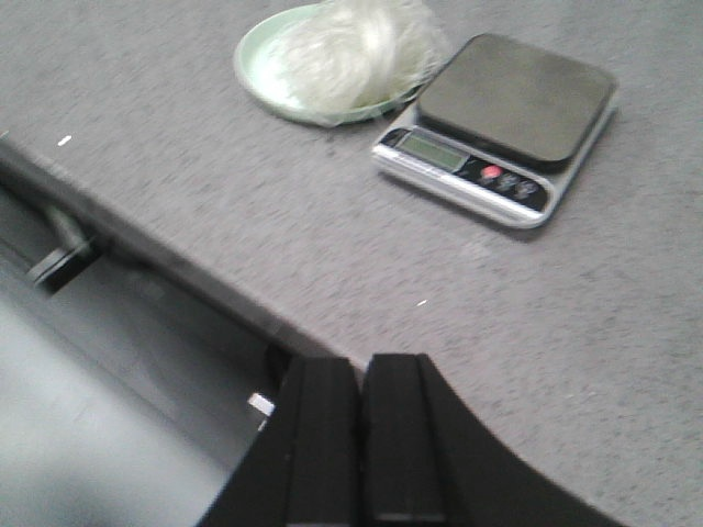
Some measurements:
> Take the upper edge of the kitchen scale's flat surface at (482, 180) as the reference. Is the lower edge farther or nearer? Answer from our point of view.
Nearer.
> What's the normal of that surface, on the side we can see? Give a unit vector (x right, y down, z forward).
x=-0.04, y=-0.53, z=-0.85
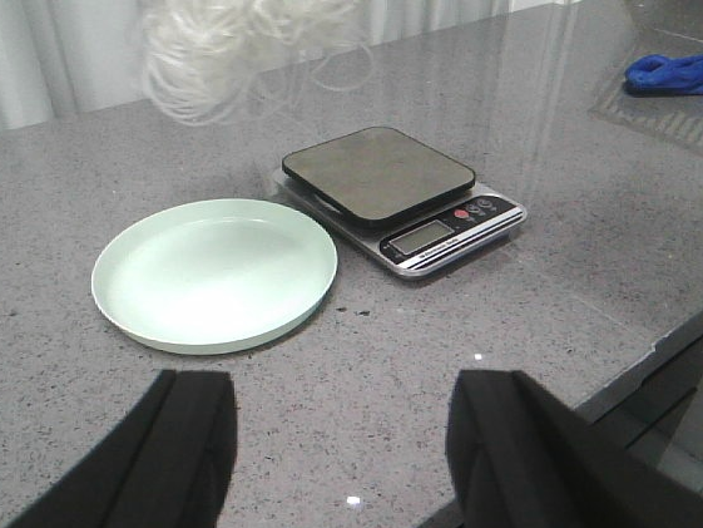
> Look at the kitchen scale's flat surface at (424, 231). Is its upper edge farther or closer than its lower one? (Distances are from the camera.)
Farther.
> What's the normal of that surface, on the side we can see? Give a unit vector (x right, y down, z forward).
x=0.09, y=-0.75, z=-0.66
